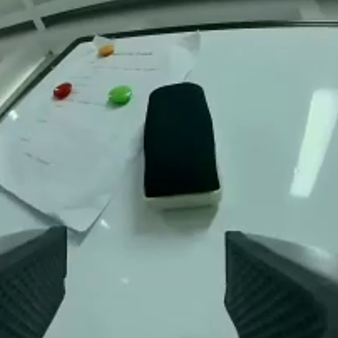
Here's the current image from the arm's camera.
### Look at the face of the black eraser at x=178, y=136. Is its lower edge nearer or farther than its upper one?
nearer

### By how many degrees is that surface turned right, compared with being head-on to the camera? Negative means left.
-17

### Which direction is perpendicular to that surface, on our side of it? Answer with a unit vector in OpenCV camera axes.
x=-0.26, y=-0.50, z=-0.83

